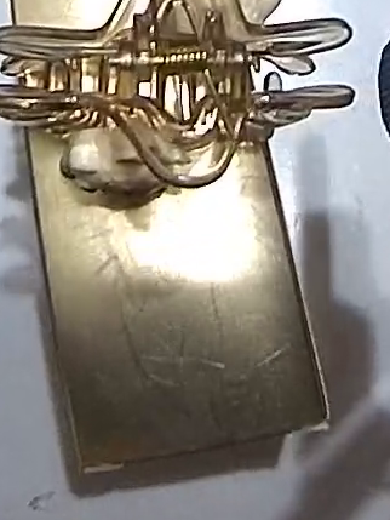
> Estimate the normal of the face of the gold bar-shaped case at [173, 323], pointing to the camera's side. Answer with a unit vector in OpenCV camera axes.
x=0.05, y=-0.03, z=-1.00
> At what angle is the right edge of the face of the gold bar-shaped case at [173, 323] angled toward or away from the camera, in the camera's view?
away from the camera by 1°
